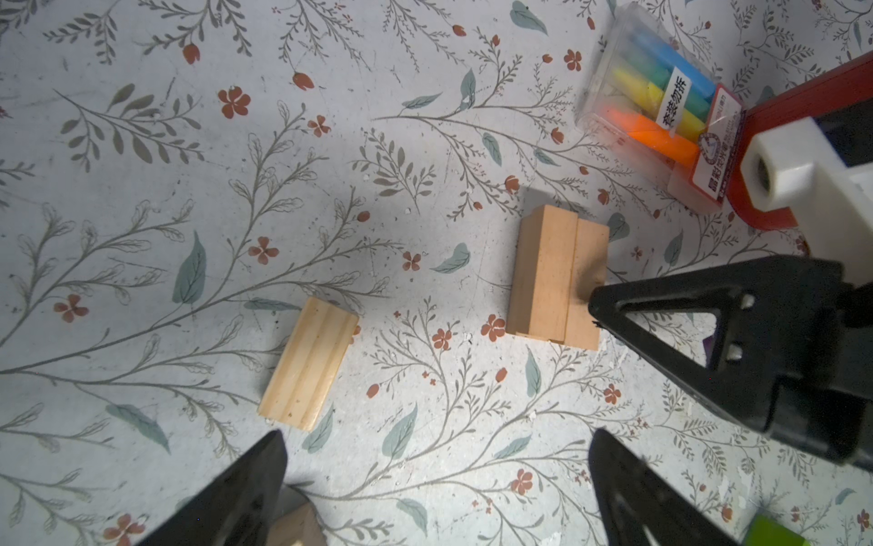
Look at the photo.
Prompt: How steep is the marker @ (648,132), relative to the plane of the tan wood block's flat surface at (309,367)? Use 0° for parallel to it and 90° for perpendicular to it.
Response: 2 degrees

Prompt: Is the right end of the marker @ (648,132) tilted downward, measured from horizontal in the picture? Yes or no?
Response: Yes

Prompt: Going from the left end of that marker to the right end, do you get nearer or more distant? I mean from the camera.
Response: More distant

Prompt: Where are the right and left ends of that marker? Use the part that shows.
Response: (698,160) and (601,106)

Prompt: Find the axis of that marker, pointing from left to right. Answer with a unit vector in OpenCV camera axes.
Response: [0.92, 0.33, 0.19]

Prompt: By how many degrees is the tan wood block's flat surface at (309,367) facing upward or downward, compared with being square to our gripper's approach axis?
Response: 31 degrees up

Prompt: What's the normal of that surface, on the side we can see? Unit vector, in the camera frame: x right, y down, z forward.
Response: [0.27, -0.07, -0.96]

